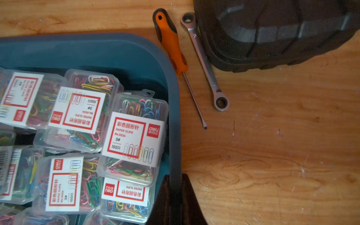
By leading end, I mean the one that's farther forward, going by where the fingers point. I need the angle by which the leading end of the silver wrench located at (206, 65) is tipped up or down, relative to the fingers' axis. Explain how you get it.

Ends: upper (185, 13); lower (224, 110)
Axis, lower to upper (right, down, forward): x=-0.33, y=-0.93, z=0.16
Fingers: x=-0.02, y=-0.46, z=0.89
Result: 52 degrees up.

